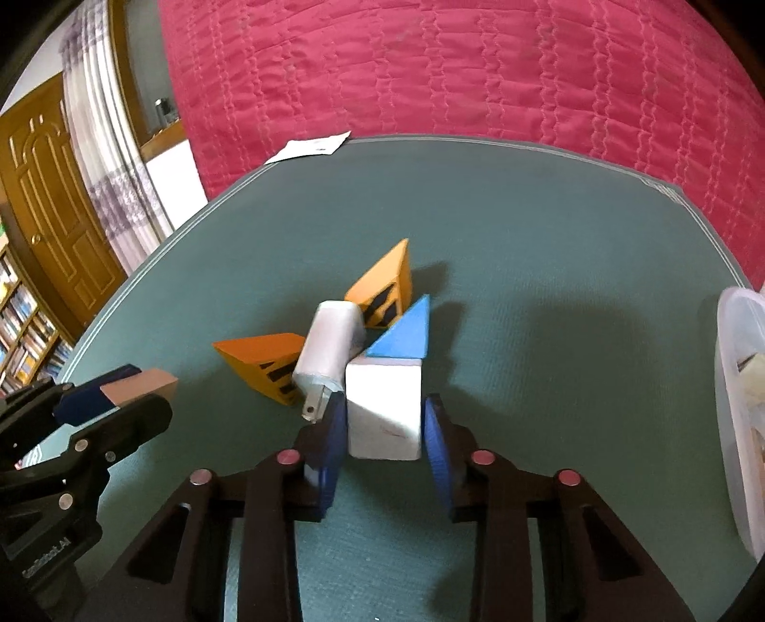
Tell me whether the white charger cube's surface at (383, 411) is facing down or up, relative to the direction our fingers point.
Up
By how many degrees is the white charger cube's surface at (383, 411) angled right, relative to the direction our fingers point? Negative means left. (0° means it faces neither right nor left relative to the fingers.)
-8
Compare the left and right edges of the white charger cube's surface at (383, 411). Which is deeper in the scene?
The left edge
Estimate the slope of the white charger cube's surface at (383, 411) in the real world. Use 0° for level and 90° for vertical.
40°
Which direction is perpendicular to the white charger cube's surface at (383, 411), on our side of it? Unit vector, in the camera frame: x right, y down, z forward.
(-0.14, -0.05, -0.99)
